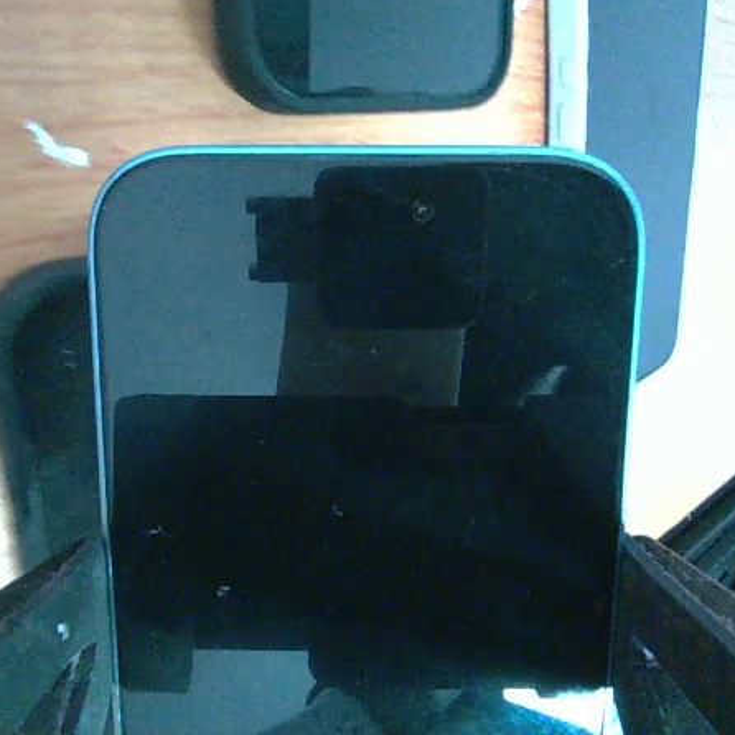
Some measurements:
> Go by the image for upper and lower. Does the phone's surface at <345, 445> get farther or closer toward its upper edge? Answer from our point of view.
closer
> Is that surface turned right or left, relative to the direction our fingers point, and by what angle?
0 degrees
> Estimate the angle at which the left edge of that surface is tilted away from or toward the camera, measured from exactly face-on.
away from the camera by 2 degrees
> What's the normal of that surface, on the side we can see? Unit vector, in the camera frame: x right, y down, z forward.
(0.01, 0.19, -0.98)
